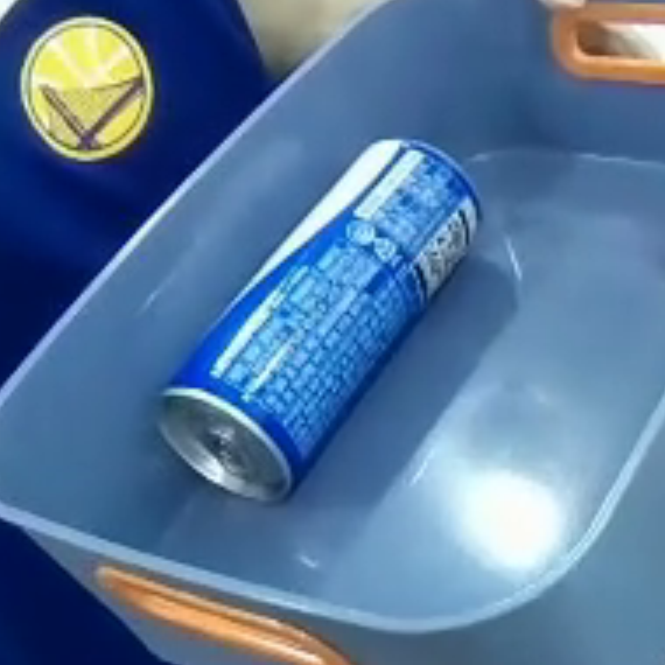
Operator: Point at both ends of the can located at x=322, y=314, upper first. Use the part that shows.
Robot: x=450, y=158 and x=200, y=475
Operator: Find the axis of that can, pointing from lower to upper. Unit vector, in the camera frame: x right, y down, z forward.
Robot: x=0.52, y=-0.70, z=0.49
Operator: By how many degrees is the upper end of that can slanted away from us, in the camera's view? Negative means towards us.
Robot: 31
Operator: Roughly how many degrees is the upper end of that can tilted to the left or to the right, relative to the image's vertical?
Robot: right by 38 deg
